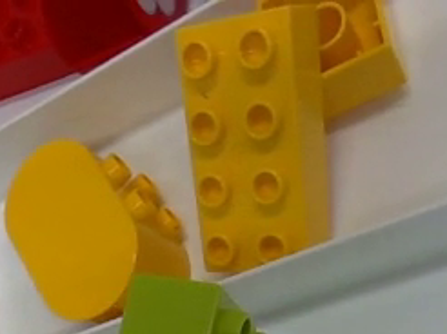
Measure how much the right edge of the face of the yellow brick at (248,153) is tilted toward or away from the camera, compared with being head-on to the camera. Toward the camera by 22 degrees
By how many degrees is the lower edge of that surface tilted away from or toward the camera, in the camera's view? Away from the camera by 6 degrees
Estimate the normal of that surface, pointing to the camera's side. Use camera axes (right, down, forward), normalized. [-0.40, 0.11, -0.91]
